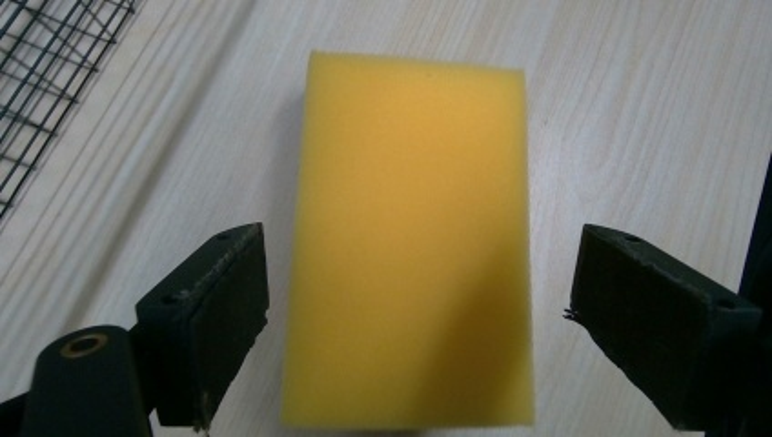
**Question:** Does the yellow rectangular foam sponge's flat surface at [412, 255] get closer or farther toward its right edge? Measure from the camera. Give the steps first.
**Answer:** Normal (right, down, forward): x=0.10, y=-0.16, z=-0.98
Result: farther

